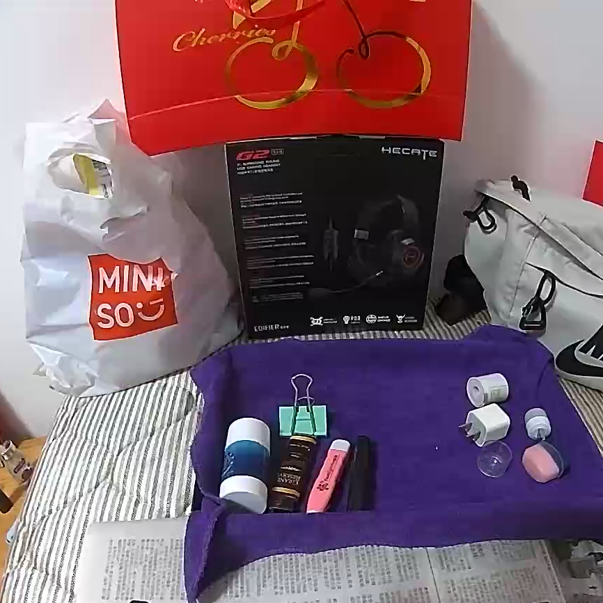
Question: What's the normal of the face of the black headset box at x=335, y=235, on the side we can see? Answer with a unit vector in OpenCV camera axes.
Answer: x=0.05, y=0.46, z=-0.89

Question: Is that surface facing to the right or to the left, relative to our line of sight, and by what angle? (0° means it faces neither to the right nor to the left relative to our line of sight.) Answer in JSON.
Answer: {"direction": "right", "degrees": 7}

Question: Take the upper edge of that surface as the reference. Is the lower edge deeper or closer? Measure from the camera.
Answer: deeper

